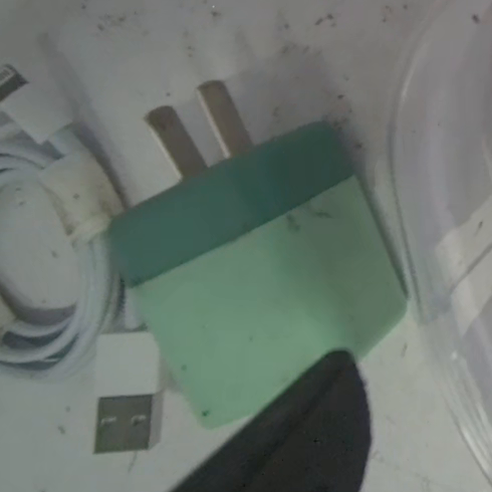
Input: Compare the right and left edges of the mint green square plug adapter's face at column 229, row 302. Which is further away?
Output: the left edge
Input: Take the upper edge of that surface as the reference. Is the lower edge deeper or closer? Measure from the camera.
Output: deeper
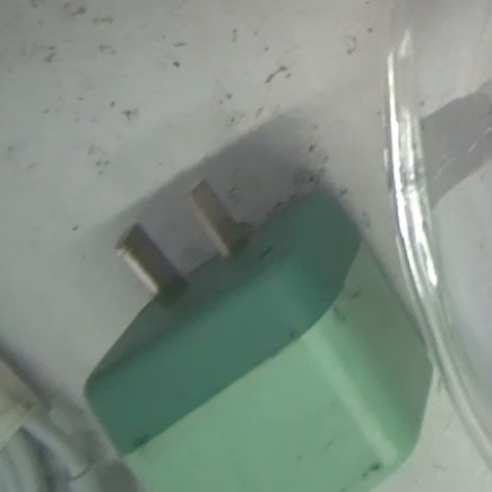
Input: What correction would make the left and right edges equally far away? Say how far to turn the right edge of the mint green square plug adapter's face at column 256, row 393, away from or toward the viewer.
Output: turn it 17° away from the viewer
